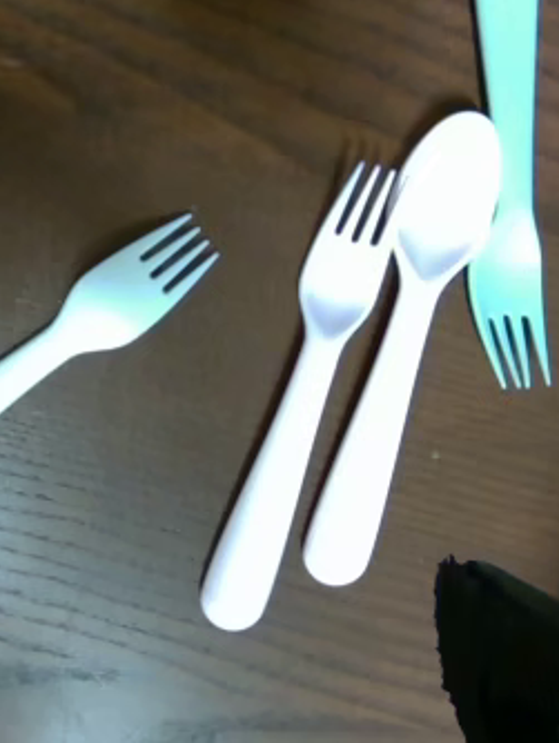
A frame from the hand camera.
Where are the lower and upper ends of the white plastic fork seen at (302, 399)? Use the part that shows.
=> (225, 630) and (378, 166)
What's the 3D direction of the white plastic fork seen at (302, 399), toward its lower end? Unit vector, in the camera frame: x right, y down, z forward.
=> [-0.30, 0.95, 0.04]
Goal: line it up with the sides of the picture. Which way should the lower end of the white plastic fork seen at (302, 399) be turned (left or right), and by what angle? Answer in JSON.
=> {"turn": "right", "degrees": 18}
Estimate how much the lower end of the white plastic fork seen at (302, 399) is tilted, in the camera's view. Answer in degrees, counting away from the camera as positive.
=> 4
